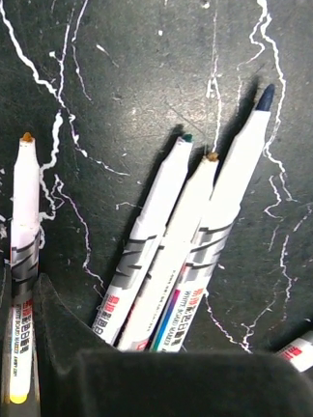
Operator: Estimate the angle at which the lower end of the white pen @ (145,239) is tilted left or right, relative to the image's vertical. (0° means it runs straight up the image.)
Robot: 24° left
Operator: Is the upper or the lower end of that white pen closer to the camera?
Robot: Upper
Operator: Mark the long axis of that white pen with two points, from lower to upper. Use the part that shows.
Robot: (101,339) and (190,135)
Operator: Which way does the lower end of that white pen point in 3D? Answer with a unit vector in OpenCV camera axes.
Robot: [-0.35, 0.86, 0.36]
